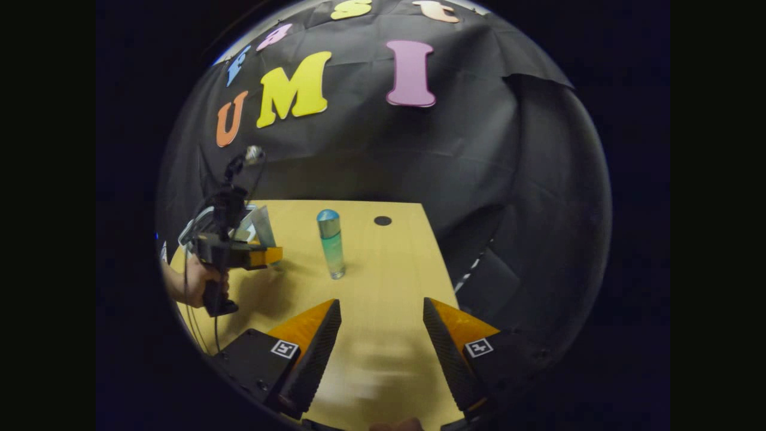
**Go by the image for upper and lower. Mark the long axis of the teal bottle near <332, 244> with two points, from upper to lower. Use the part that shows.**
<326, 209> and <339, 278>

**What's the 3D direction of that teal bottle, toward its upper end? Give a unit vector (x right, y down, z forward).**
x=0.04, y=-0.86, z=-0.51

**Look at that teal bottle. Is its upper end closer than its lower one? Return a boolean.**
True

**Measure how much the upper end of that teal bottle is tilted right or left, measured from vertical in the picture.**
Left by 10 degrees.

